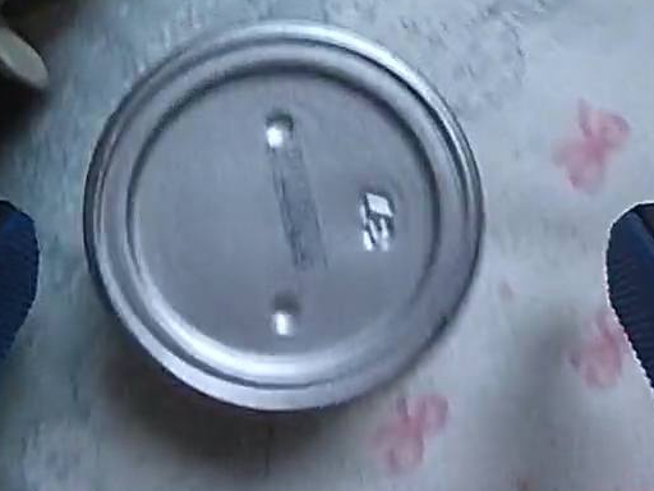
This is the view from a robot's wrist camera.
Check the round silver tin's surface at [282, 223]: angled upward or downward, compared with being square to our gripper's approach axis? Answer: up
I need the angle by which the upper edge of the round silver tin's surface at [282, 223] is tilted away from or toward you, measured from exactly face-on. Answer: 3° toward
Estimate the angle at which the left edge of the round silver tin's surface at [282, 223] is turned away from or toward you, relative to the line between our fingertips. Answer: 1° toward
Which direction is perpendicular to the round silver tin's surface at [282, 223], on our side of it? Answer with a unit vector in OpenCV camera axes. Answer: (0.04, 0.08, -1.00)
